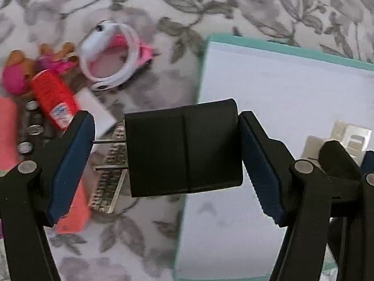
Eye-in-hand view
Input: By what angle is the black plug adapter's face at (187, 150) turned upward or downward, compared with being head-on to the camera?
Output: down by 9 degrees
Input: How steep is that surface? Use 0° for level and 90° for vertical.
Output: 11 degrees
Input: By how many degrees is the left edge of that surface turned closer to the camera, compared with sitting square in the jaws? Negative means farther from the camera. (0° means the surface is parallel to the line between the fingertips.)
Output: 1
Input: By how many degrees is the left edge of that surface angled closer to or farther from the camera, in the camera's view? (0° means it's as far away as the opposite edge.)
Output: closer by 7 degrees
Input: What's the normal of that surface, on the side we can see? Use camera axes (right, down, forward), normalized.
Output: x=0.13, y=0.12, z=-0.98
